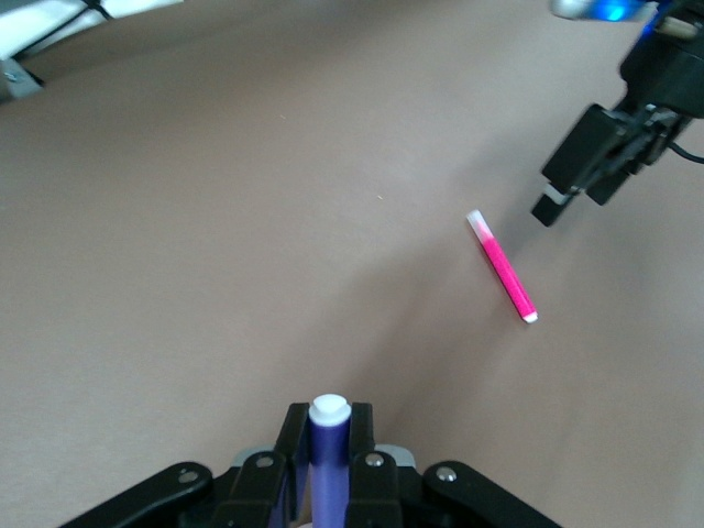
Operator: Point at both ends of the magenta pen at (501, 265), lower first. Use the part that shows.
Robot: (533, 322) and (471, 211)
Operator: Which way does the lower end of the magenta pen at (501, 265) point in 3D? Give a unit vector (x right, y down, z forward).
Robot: (0.39, 0.87, -0.30)
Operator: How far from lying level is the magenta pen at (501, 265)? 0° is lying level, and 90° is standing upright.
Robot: 2°.
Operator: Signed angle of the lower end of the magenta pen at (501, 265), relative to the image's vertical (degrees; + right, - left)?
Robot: 29
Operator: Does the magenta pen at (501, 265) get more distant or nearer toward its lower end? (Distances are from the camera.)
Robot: Nearer.
